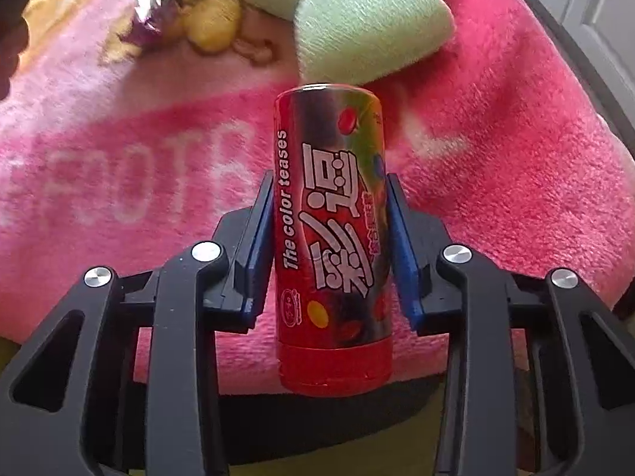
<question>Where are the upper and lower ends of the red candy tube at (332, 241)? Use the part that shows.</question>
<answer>(326, 84) and (338, 396)</answer>
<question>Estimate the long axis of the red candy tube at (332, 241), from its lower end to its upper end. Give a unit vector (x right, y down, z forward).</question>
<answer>(-0.03, -0.99, -0.11)</answer>
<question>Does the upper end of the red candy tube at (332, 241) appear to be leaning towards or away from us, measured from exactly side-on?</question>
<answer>Towards.</answer>
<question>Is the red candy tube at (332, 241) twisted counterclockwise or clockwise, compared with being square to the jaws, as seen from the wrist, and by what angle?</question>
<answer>CCW by 3°.</answer>
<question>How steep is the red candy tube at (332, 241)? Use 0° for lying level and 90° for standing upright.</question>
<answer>21°.</answer>
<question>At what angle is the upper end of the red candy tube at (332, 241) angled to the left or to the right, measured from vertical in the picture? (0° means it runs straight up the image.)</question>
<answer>Left by 2°.</answer>
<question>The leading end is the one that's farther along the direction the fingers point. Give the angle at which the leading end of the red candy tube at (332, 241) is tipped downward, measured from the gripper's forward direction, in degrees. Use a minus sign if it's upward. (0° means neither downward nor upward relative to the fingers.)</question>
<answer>-59</answer>
